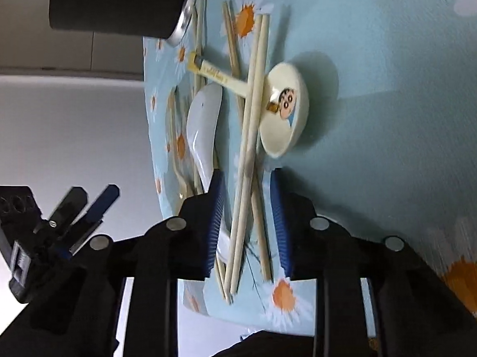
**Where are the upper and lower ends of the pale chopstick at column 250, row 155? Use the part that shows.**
column 265, row 14 and column 233, row 294

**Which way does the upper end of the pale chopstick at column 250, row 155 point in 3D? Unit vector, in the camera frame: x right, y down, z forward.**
[0.09, -0.89, -0.44]

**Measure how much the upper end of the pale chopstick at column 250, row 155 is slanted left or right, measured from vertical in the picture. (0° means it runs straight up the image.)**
7° right

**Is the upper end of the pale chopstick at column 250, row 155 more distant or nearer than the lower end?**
nearer

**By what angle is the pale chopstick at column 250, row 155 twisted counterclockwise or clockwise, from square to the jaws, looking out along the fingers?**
6° clockwise

